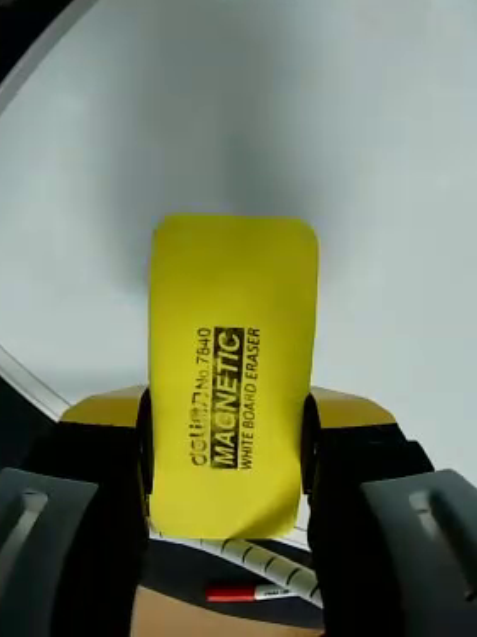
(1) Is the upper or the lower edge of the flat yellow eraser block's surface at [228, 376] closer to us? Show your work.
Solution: Normal (right, down, forward): x=0.03, y=0.11, z=-0.99
Result: Upper.
